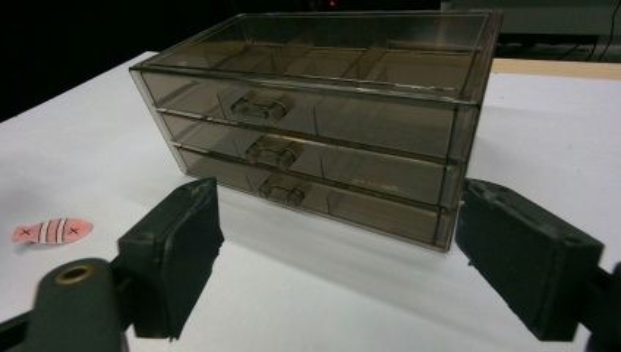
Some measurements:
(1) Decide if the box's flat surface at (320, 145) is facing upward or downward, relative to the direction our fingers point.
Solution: Down.
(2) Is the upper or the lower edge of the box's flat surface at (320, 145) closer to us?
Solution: Upper.
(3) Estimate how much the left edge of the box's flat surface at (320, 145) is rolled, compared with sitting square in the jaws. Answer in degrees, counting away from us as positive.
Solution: 28
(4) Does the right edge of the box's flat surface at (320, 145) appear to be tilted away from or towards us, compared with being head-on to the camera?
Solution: Towards.
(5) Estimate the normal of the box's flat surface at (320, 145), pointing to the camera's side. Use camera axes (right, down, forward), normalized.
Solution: x=-0.47, y=0.61, z=-0.64
